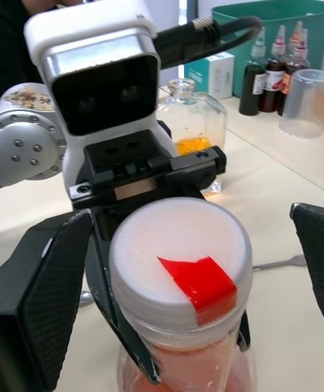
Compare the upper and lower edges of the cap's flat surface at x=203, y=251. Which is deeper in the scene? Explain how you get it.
Normal (right, down, forward): (-0.02, -0.75, -0.66)
Result: The upper edge.
